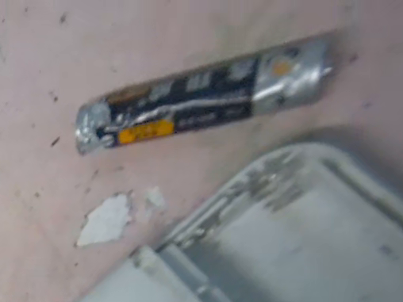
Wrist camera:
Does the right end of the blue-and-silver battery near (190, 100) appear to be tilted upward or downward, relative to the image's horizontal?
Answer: Up
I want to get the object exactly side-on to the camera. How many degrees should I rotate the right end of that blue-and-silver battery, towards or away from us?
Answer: Turn it 4° away from us
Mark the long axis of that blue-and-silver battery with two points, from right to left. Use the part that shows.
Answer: (333, 64) and (75, 130)
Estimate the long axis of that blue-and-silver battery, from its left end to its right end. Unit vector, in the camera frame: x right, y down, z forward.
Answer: (1.00, -0.05, -0.06)
